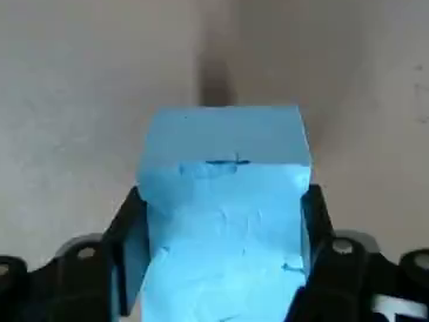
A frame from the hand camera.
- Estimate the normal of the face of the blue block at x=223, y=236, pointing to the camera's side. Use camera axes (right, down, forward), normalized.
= (-0.07, 0.36, -0.93)
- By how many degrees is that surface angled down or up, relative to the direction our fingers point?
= 0°
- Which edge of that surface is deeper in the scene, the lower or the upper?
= the lower edge
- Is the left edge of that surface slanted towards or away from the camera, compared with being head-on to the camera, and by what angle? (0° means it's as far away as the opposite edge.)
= 3° away from the camera
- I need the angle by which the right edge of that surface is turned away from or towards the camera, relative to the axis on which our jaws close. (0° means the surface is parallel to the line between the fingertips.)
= 1° away from the camera
